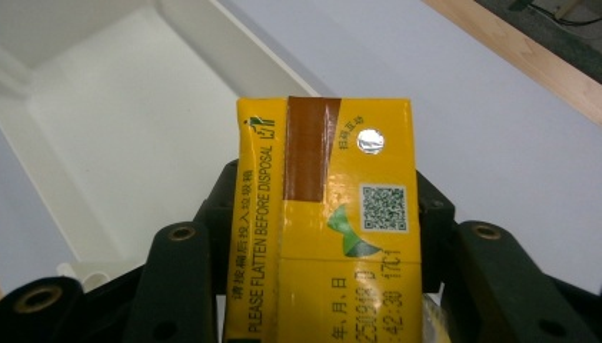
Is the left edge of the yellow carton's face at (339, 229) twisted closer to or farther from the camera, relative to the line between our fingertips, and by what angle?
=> farther by 1°
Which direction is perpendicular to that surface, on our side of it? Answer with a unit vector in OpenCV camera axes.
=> [-0.01, -0.26, -0.97]
